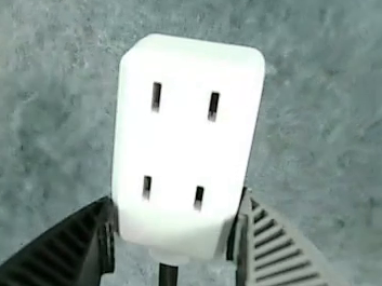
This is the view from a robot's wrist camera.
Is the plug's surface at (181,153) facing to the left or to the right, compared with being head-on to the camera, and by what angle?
To the left by 10 degrees
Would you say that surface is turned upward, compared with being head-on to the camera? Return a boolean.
False
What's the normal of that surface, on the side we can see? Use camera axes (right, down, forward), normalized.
[-0.14, 0.45, -0.88]
